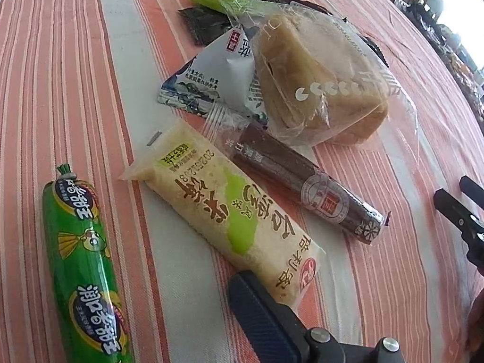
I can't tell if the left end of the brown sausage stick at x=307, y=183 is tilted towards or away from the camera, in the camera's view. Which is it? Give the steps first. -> Ends: left x=230, y=132; right x=377, y=240
Axis, right to left (right, down, forward): (-0.84, -0.53, -0.11)
Result: towards the camera
